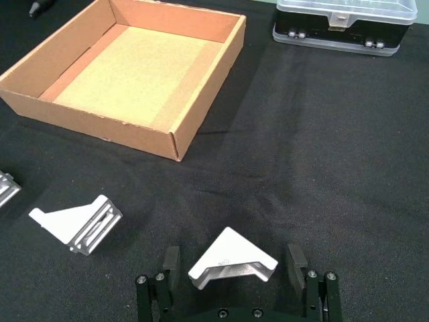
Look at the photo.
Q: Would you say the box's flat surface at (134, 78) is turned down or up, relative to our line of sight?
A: up
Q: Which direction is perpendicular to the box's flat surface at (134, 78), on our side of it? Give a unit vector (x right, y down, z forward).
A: (-0.01, -0.57, -0.82)
